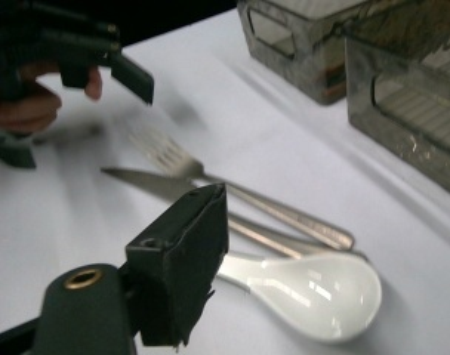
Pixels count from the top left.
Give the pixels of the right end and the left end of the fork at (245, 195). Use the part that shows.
(352, 246) and (127, 137)
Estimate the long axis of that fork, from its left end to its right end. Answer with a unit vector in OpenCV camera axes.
x=0.67, y=0.33, z=-0.66
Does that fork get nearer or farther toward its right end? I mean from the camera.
nearer
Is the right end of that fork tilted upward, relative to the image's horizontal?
no
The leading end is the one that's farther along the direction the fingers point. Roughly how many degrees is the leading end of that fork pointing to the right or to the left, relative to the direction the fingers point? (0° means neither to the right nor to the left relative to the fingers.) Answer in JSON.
{"direction": "left", "degrees": 57}
